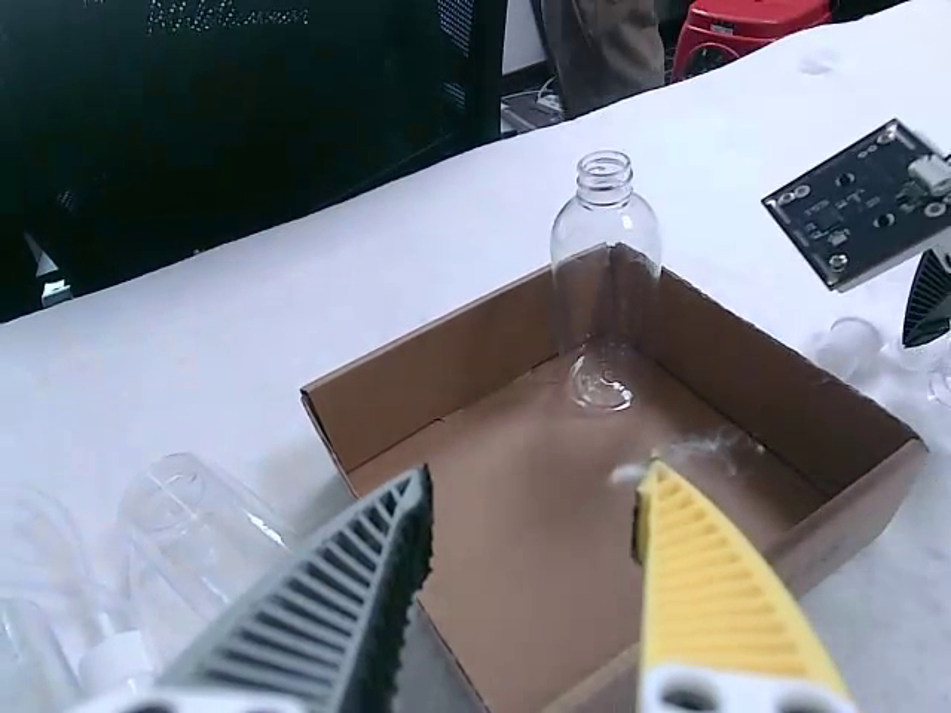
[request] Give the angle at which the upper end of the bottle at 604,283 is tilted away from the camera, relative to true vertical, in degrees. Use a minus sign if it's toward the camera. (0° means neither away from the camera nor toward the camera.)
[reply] -5
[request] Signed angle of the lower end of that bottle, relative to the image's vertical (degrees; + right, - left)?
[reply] -3
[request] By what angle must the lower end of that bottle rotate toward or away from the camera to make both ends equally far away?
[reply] turn it toward the camera by 44 degrees
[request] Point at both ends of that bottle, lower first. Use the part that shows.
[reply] 598,409 and 610,150
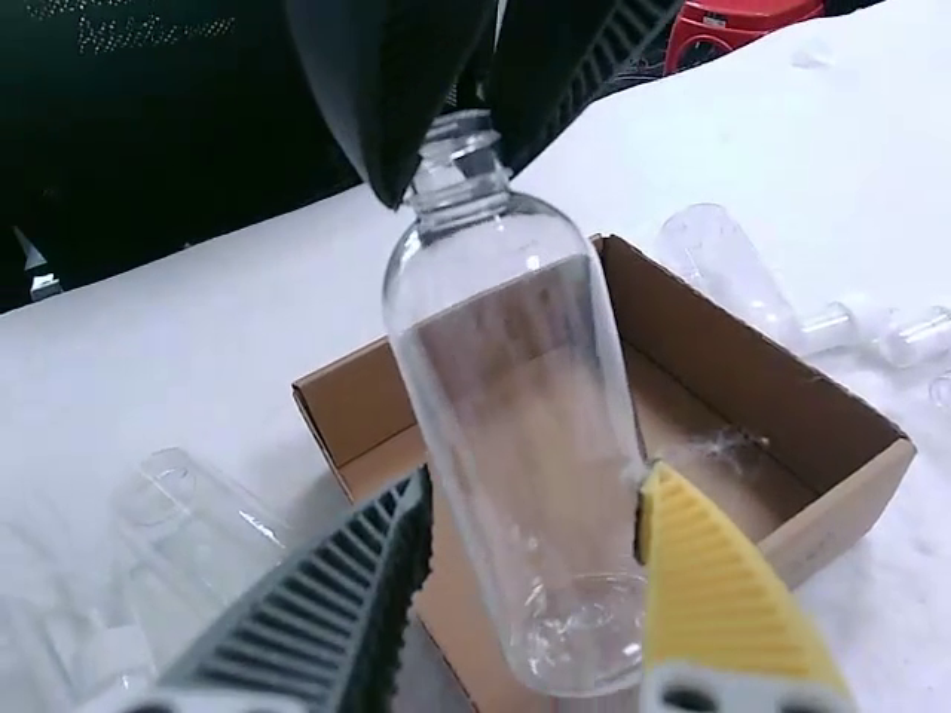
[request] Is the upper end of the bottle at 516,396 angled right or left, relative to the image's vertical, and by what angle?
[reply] left by 16 degrees
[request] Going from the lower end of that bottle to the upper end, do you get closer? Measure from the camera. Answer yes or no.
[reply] yes
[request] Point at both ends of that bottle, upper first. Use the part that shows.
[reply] 438,118 and 601,694
